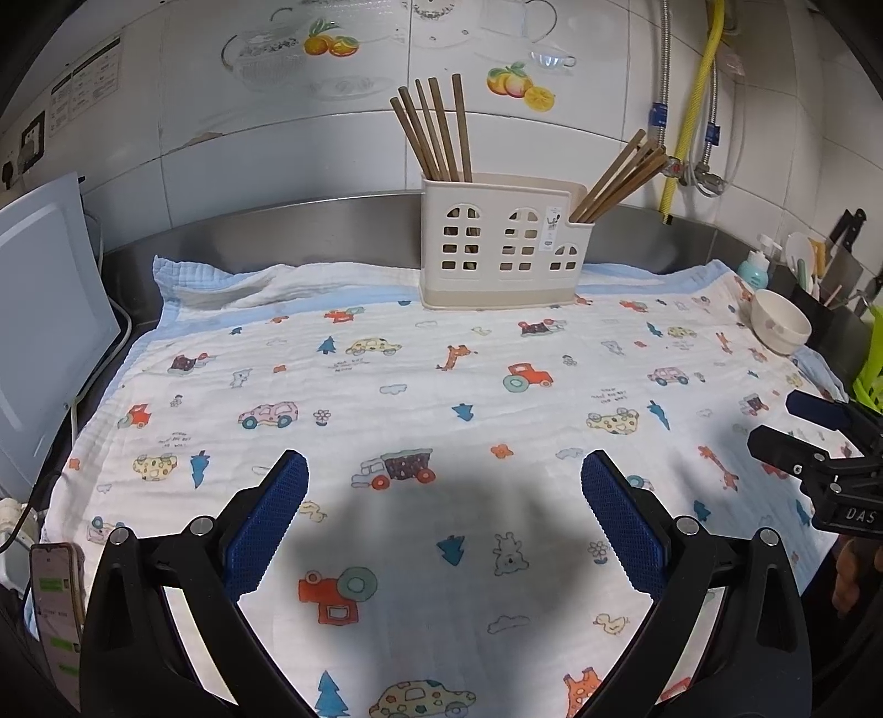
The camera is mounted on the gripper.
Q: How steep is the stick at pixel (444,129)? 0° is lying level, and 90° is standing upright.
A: 72 deg
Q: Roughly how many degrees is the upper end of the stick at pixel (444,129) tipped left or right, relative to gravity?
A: 14 deg left
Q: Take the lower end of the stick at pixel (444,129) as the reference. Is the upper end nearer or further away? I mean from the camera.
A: Nearer
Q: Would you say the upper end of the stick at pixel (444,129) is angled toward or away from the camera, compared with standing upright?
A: Toward
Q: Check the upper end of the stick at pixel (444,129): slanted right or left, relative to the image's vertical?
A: Left
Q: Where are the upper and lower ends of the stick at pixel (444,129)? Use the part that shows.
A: (431,77) and (455,181)
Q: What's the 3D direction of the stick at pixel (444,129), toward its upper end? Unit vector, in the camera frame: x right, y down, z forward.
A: x=-0.20, y=-0.62, z=-0.76
